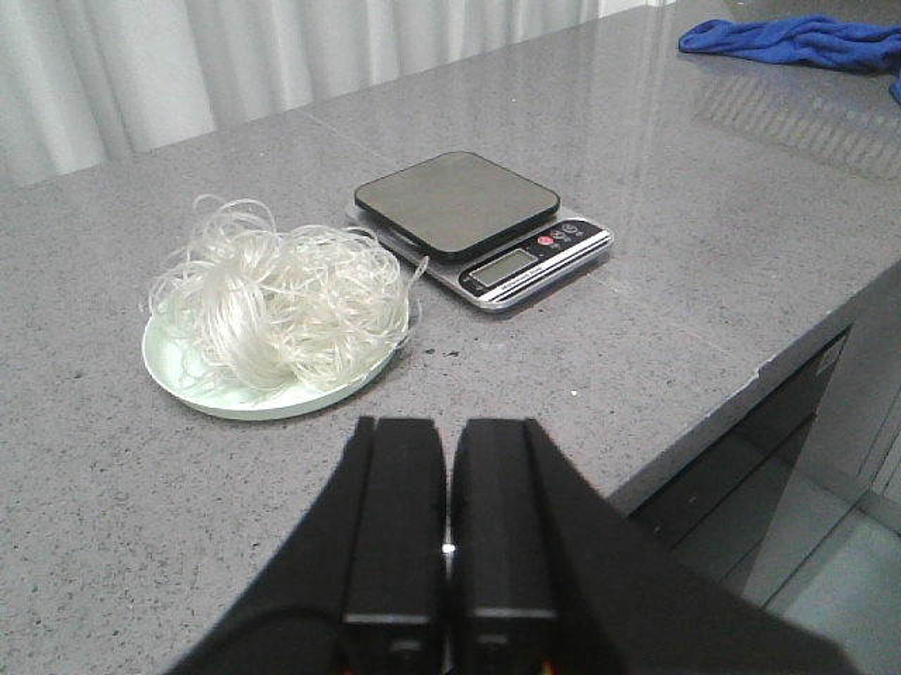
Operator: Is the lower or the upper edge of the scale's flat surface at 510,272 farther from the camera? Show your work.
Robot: Normal (right, down, forward): x=0.05, y=-0.70, z=-0.71
Result: upper
